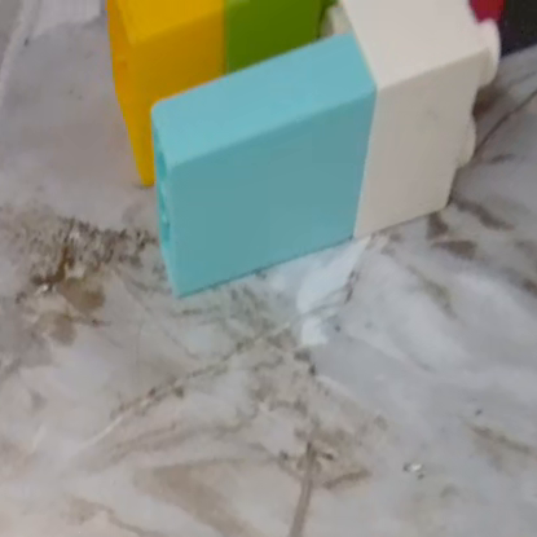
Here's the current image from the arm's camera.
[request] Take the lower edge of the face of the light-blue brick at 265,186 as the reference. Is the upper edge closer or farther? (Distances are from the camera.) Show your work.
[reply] Normal (right, down, forward): (0.30, 0.68, -0.67)
Result: Closer.
